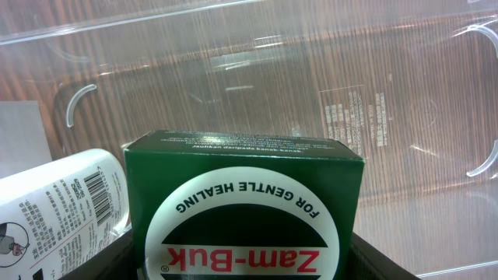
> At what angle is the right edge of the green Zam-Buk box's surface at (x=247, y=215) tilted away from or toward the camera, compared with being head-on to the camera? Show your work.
Normal (right, down, forward): [0.03, 0.20, -0.98]
Result: away by 2°
